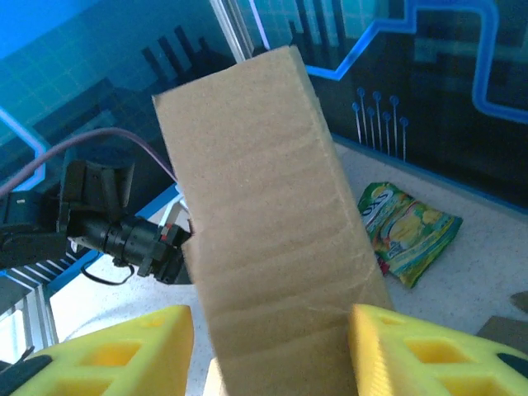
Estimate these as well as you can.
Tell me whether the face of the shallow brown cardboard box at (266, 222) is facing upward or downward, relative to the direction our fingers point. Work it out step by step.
Normal (right, down, forward): (-0.09, -0.12, -0.99)
Fingers: (0.01, -0.43, 0.90)
Result: Upward
